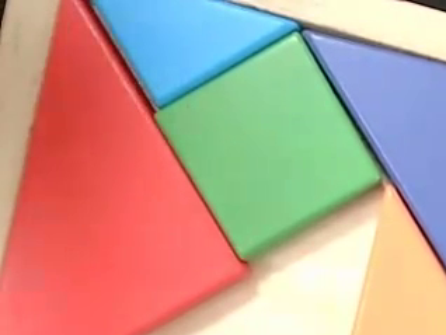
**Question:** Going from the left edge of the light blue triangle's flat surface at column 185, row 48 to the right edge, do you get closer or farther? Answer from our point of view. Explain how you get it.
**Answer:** Normal (right, down, forward): x=-0.30, y=-0.19, z=-0.94
Result: Closer.

